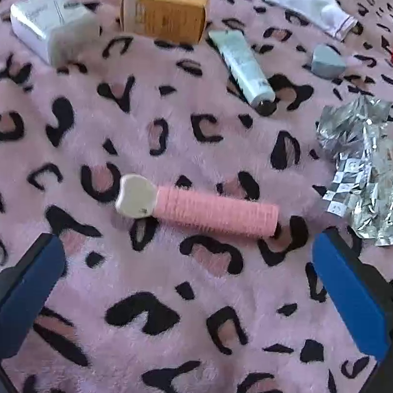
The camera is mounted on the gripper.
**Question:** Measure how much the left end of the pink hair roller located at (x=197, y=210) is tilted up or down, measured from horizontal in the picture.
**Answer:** 12° up

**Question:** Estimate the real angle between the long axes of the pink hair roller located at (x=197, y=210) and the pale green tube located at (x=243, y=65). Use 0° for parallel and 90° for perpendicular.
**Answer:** 68°

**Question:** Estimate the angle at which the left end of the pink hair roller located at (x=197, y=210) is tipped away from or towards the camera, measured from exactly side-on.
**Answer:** 7° towards the camera

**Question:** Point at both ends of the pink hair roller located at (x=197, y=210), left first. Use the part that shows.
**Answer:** (x=117, y=192) and (x=277, y=225)

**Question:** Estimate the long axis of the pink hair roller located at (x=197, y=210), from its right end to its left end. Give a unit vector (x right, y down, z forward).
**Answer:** (-0.97, -0.21, -0.10)

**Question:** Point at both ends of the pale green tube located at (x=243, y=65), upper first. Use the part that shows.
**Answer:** (x=219, y=24) and (x=266, y=106)

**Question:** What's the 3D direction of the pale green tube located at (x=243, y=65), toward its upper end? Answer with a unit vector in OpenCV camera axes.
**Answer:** (-0.25, -0.88, 0.41)

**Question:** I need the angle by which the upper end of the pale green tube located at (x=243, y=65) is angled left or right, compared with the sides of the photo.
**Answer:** 30° left

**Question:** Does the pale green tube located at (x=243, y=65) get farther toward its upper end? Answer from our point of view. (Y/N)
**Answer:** Y

